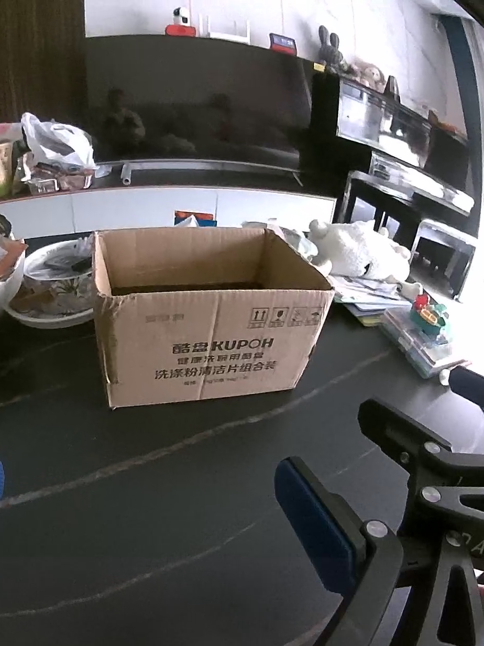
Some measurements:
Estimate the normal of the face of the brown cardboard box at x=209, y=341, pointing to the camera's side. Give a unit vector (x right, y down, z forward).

x=0.32, y=0.63, z=-0.71

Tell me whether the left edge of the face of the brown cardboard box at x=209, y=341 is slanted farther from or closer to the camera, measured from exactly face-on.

closer

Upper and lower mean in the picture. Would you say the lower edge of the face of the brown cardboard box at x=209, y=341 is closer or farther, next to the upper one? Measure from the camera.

farther

